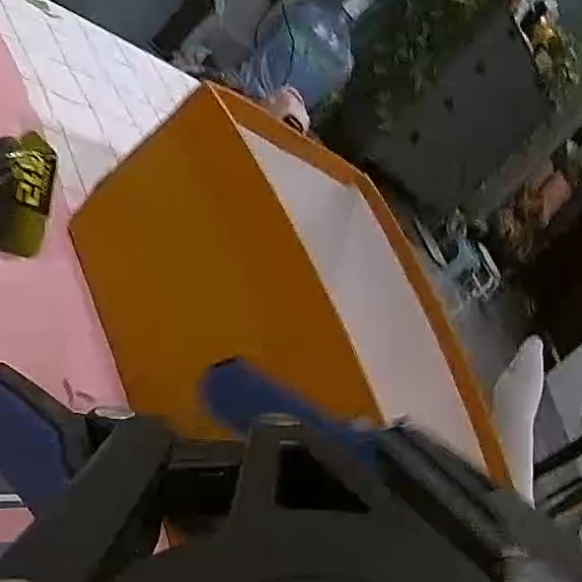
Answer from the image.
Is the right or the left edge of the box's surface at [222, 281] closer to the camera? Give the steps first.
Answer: Normal (right, down, forward): (-0.47, -0.13, -0.87)
Result: Right
